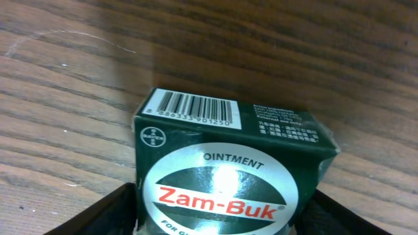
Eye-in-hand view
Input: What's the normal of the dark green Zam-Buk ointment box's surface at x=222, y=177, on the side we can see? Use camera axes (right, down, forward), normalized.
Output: (-0.05, 0.41, -0.91)
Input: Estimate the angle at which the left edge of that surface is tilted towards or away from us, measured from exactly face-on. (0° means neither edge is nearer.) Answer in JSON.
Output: {"direction": "none", "degrees": 0}
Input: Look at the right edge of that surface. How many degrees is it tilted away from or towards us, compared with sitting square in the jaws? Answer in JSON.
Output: {"direction": "towards", "degrees": 2}
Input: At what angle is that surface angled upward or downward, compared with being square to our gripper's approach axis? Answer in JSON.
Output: {"direction": "up", "degrees": 2}
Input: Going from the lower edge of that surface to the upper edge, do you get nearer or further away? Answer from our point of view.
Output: nearer
